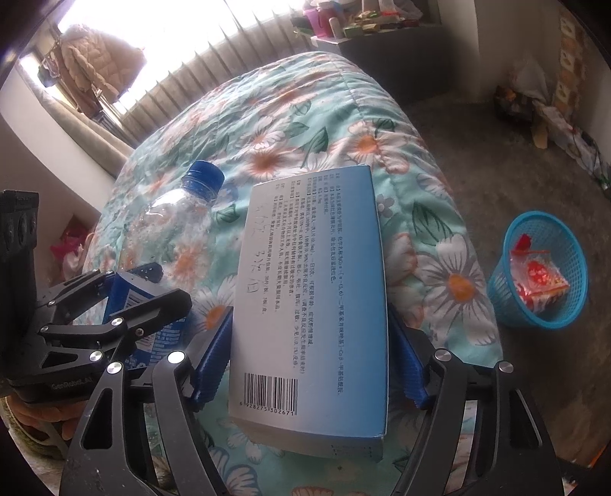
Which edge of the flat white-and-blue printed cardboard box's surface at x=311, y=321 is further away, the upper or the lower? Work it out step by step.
Normal (right, down, forward): (-0.32, -0.44, -0.84)
Result: the upper edge

